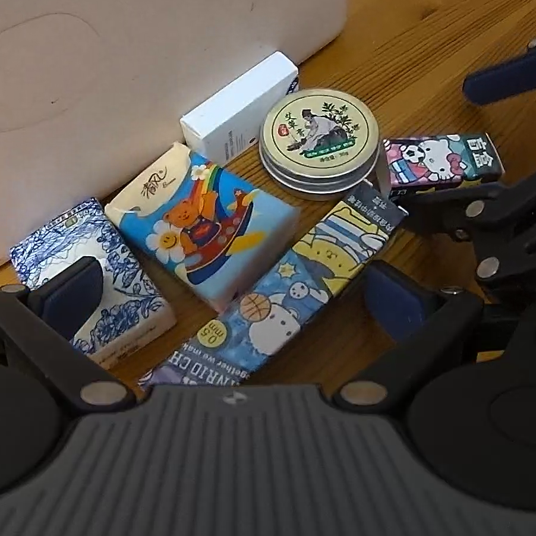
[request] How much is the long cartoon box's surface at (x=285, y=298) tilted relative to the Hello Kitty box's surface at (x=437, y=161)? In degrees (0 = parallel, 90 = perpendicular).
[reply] 2 deg
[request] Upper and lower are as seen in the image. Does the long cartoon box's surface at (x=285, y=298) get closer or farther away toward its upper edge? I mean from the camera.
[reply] farther away
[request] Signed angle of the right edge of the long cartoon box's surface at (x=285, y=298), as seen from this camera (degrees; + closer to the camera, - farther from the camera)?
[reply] 0
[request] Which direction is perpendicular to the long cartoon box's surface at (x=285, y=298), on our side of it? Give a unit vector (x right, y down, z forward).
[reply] (-0.03, -0.40, -0.92)
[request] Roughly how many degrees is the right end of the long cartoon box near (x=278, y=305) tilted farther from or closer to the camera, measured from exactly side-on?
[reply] farther by 14 deg
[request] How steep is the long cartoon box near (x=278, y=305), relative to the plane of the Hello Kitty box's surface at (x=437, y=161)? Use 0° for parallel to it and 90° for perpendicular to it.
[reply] 0 deg
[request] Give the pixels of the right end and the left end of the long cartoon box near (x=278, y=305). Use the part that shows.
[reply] (x=389, y=199) and (x=159, y=401)
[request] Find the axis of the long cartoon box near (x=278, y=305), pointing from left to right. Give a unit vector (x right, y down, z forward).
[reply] (0.73, -0.63, 0.25)
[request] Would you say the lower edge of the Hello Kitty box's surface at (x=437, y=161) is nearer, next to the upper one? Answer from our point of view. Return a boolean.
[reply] true
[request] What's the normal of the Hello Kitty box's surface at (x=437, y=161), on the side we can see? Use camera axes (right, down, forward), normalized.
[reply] (-0.06, -0.43, -0.90)
